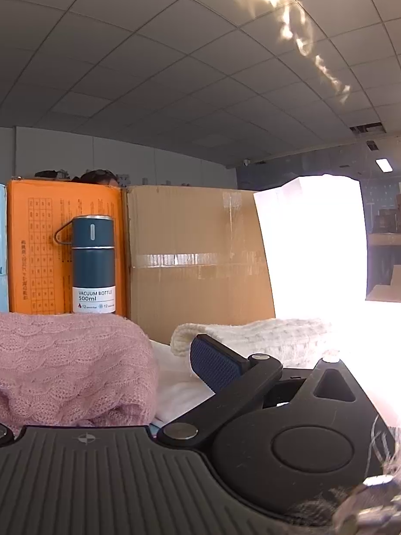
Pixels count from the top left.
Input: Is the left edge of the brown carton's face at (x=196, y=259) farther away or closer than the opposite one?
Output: closer
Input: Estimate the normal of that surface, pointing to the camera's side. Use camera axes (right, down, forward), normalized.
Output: x=0.45, y=0.01, z=-0.89
